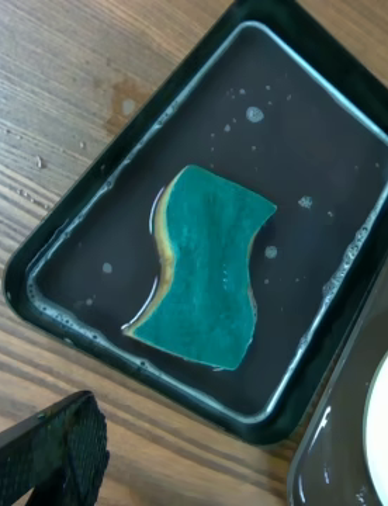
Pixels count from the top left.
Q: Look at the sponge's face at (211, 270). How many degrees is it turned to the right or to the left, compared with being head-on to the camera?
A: right by 16°
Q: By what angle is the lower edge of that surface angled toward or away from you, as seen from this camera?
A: toward by 5°
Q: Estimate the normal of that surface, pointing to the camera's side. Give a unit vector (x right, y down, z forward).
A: [0.25, -0.11, -0.96]
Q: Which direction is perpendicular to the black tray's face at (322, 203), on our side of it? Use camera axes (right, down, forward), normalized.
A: [0.20, -0.11, -0.97]
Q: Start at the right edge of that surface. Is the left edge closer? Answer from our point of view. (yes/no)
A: yes
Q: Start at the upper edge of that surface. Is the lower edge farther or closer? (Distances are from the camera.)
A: closer
